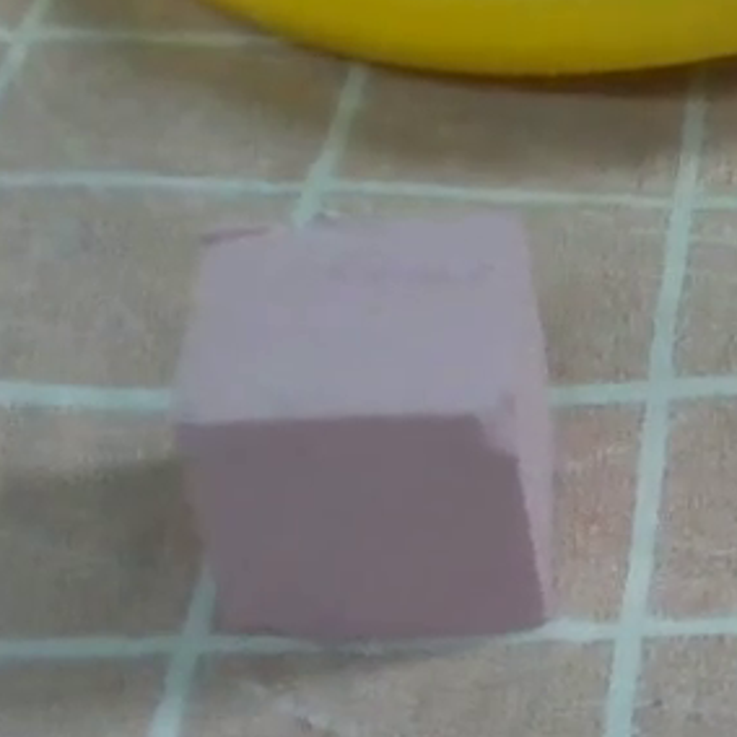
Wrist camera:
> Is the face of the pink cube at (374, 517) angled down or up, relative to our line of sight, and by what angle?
45 deg down.
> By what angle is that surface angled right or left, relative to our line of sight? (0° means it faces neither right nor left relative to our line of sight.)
11 deg left.
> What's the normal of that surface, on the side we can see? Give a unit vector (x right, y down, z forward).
(-0.14, 0.66, -0.73)
